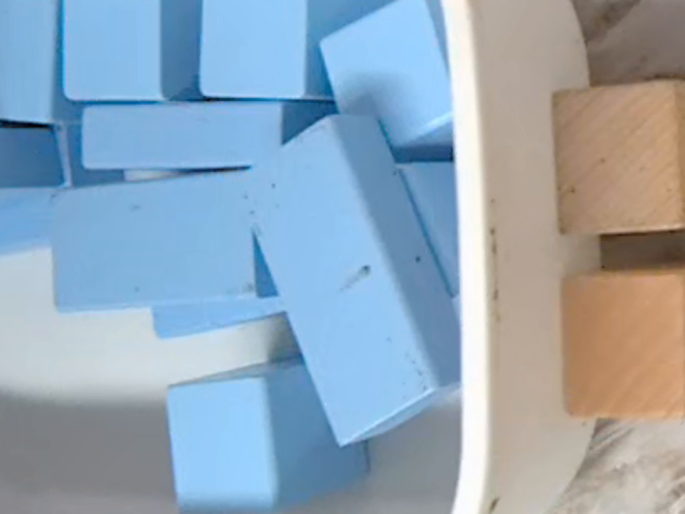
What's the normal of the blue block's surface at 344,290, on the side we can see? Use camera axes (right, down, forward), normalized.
[-0.63, 0.11, -0.77]
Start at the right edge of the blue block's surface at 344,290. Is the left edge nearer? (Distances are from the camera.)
no
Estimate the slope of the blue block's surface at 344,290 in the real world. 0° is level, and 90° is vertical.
4 degrees
